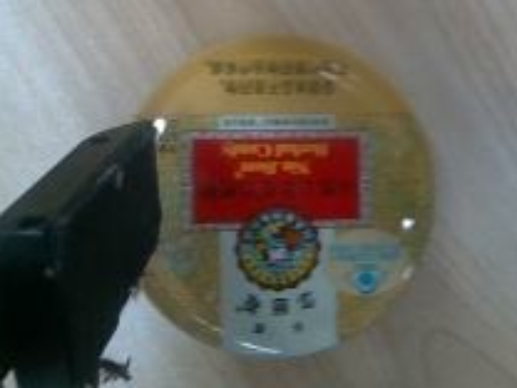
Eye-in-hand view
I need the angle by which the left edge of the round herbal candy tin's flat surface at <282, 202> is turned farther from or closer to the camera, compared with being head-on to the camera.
Closer by 3°
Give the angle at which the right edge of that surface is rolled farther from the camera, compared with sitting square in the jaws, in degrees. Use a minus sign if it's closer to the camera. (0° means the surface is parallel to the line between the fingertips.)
5
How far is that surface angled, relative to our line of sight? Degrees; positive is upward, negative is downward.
-6
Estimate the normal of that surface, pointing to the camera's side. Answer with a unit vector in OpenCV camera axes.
x=0.02, y=0.08, z=-1.00
